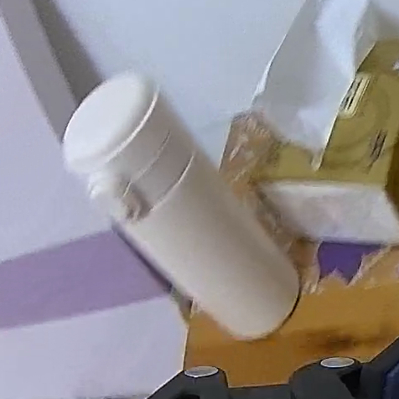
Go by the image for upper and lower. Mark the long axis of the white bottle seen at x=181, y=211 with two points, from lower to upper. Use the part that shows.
x=286, y=320 and x=88, y=95
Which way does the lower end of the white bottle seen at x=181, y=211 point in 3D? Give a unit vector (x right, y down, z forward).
x=0.53, y=0.58, z=0.62
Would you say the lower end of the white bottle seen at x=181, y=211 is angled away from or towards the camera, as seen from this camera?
away
